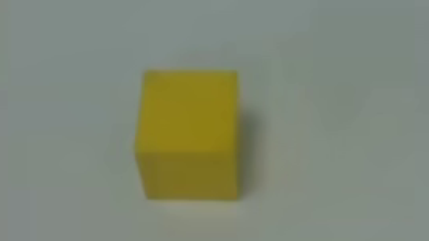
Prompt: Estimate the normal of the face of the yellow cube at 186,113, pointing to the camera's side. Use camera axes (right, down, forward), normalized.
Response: (-0.04, -0.56, -0.83)

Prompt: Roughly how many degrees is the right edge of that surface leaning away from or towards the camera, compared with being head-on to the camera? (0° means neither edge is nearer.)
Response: towards by 5°

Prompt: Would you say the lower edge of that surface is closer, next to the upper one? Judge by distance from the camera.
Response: yep

